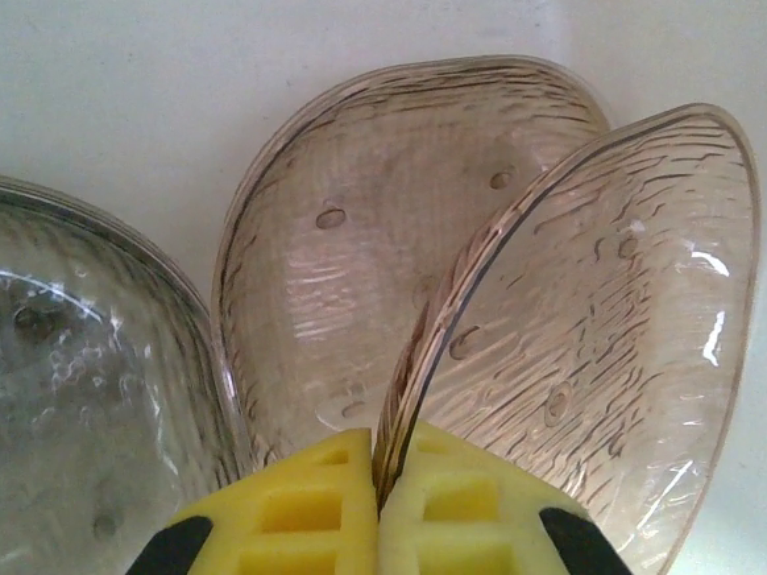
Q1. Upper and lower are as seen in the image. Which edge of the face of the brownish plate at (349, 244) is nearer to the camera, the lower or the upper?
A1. Upper.

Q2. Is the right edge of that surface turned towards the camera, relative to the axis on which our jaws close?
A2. No.

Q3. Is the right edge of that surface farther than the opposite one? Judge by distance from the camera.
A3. Yes.

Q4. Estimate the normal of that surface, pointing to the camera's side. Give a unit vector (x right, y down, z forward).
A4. x=0.50, y=0.27, z=-0.82

